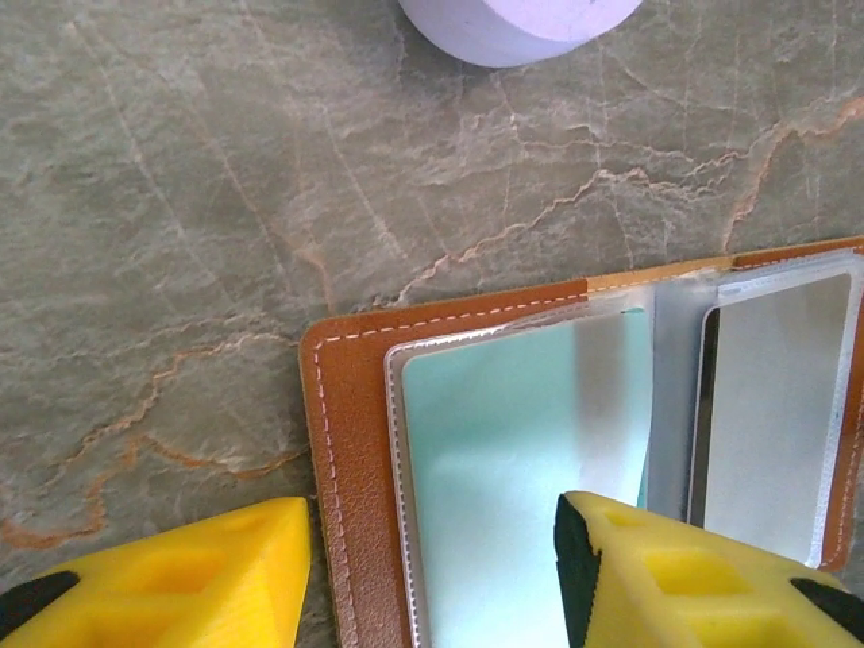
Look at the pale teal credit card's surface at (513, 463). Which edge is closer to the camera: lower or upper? upper
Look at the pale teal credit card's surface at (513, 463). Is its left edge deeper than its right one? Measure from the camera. no
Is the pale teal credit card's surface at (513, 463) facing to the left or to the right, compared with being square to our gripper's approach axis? right
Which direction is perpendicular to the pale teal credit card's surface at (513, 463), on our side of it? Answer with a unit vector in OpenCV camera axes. (0.39, 0.21, -0.89)
